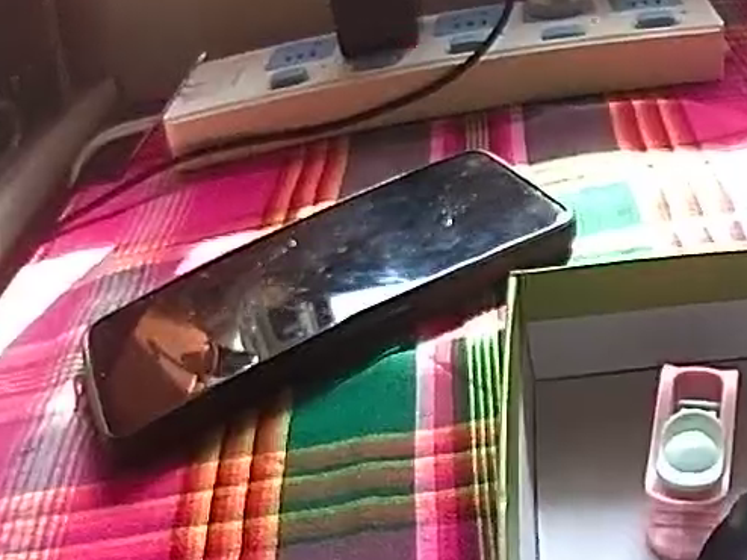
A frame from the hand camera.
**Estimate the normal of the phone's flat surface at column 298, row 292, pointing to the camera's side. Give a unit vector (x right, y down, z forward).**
(-0.24, -0.81, -0.53)

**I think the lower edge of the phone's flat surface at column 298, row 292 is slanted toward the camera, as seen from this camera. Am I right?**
Yes

